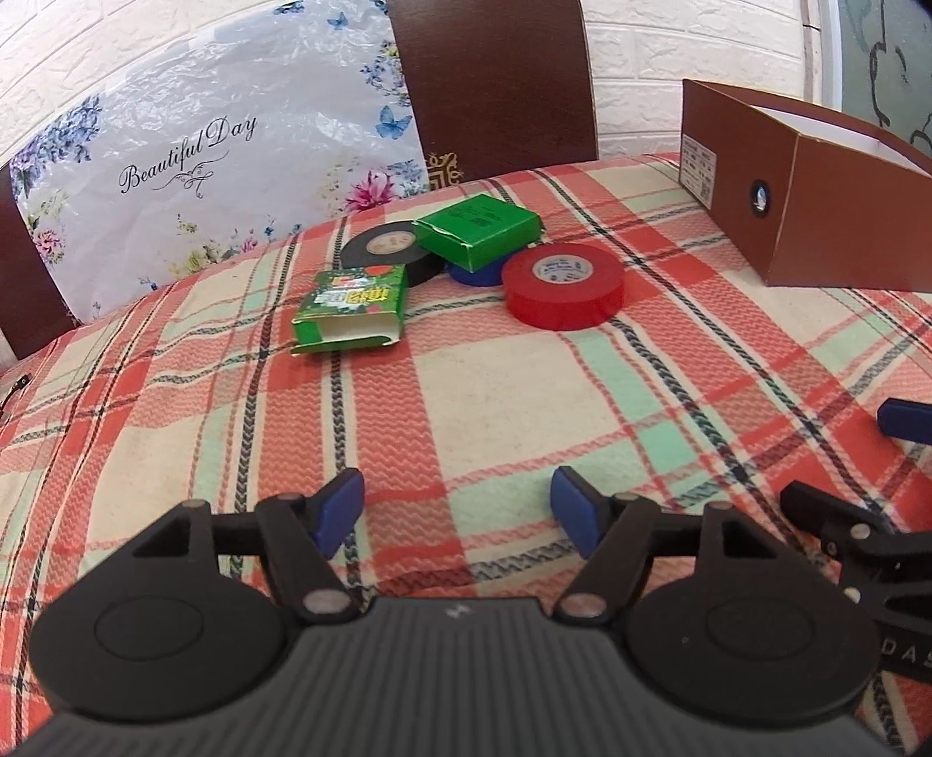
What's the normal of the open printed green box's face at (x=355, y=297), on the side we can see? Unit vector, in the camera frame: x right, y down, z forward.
(-0.04, -0.75, -0.66)

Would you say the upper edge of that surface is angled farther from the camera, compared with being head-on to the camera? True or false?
True

